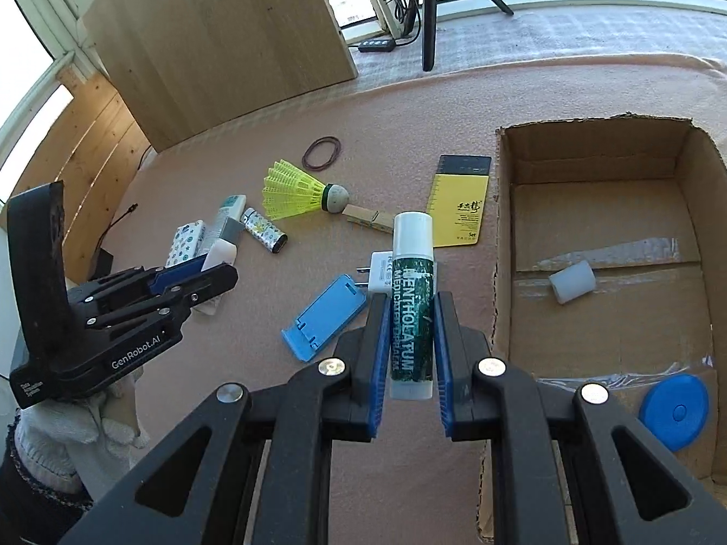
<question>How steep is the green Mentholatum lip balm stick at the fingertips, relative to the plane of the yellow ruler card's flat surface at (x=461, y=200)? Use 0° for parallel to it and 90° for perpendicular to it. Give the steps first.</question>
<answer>Ends: lower (x=411, y=399); upper (x=413, y=211)
Axis, upper to lower (right, down, forward): (-0.05, 0.98, -0.19)
Other normal: (-0.42, -0.40, -0.82)
Result: 12°</answer>
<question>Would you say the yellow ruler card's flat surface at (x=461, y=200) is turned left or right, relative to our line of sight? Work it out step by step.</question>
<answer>Normal (right, down, forward): (-0.42, -0.40, -0.82)
Result: left</answer>
